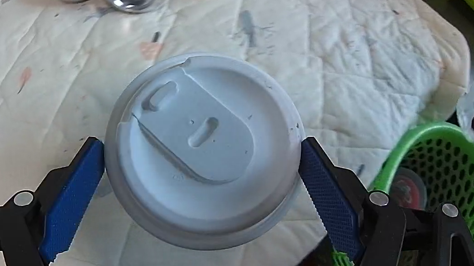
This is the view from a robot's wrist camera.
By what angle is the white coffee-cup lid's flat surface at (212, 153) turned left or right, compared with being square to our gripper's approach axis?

3 deg right

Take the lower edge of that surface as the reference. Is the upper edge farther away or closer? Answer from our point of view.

Farther away

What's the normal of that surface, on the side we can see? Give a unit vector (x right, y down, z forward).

[0.17, -0.22, -0.96]

